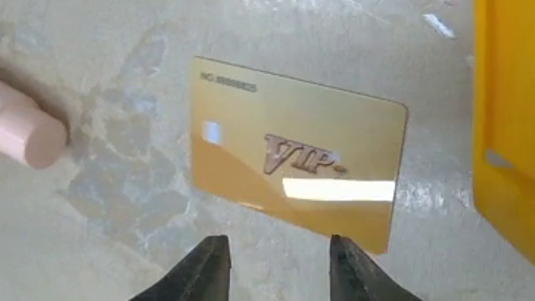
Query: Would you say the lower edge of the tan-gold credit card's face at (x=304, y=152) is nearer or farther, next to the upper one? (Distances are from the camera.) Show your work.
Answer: Normal (right, down, forward): [-0.56, 0.29, -0.77]
Result: farther
